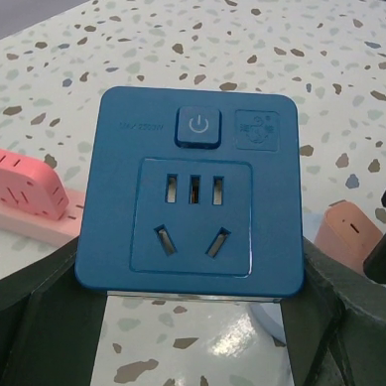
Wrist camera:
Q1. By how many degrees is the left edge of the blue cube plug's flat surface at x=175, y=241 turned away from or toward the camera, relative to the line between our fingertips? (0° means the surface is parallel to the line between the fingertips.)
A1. 1° toward

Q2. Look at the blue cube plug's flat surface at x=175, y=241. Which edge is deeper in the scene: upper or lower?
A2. upper

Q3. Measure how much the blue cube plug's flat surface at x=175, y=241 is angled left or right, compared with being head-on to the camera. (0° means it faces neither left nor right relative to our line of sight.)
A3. 4° left

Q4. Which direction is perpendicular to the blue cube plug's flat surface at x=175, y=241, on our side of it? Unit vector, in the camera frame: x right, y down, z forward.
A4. [-0.02, -0.30, -0.95]

